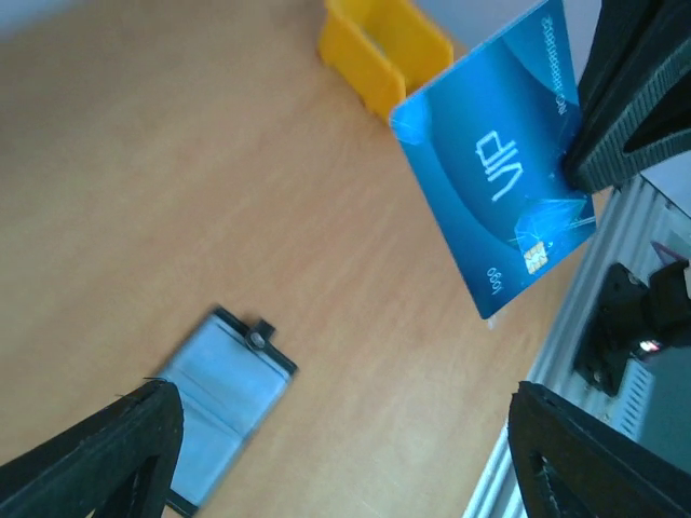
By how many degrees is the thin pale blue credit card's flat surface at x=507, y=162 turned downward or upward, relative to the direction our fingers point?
2 degrees downward.
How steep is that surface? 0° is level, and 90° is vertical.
46 degrees.
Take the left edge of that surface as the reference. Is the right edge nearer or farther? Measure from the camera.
Farther.
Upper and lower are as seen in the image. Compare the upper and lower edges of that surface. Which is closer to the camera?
The upper edge.
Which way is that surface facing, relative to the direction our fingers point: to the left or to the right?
To the right.
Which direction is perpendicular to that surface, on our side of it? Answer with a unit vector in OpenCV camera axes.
(0.37, 0.44, -0.82)
